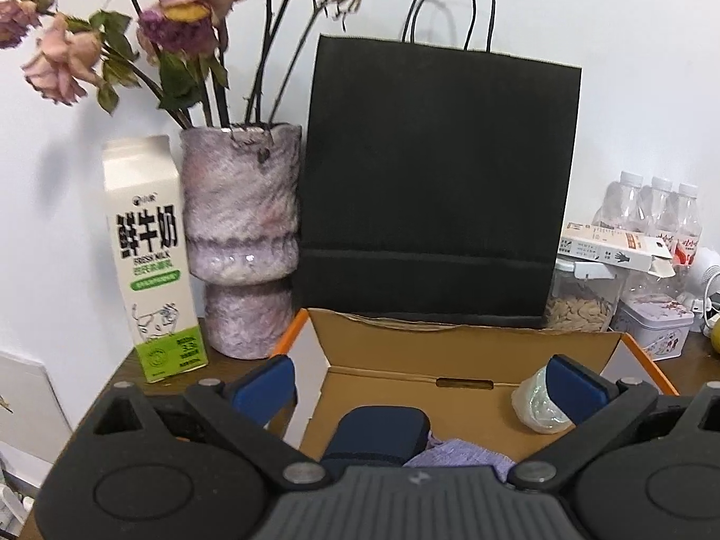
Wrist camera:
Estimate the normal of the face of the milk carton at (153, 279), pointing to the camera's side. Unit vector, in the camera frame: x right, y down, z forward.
x=0.62, y=0.29, z=-0.73

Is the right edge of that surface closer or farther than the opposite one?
farther

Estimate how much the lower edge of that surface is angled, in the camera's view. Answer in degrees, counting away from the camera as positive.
19

